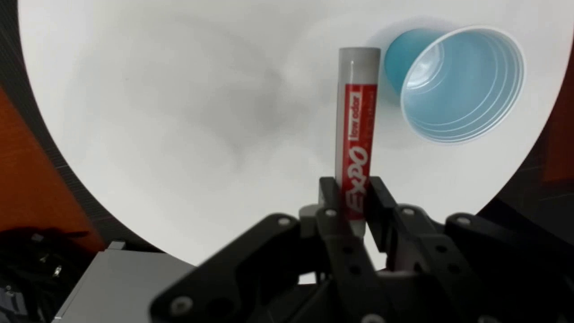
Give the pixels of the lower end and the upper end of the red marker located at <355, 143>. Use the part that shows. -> <351, 236> and <359, 47>
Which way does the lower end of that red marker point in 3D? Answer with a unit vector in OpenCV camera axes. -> [0.02, 0.95, 0.30]
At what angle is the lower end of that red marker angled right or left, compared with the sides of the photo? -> left by 2 degrees
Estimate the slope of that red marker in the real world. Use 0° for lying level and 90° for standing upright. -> 13 degrees
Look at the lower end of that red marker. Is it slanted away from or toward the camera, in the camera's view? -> away
